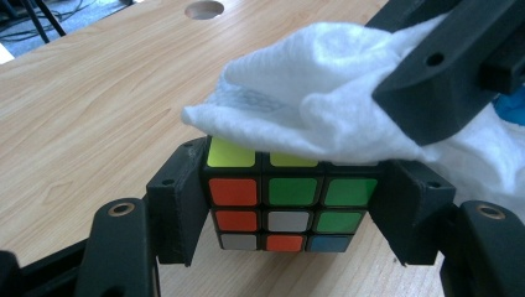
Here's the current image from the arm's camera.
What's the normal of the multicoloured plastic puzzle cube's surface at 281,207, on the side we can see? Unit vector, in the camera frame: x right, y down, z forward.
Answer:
(-0.02, 0.66, -0.76)
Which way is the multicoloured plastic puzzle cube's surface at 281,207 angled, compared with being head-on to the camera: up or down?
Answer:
down
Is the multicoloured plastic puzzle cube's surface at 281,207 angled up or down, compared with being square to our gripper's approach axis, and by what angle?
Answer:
down by 24 degrees
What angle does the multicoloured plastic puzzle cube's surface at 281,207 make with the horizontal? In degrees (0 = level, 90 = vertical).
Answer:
77 degrees
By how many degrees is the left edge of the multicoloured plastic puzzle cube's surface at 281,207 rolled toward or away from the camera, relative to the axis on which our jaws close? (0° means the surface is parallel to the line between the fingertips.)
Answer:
away by 1 degree
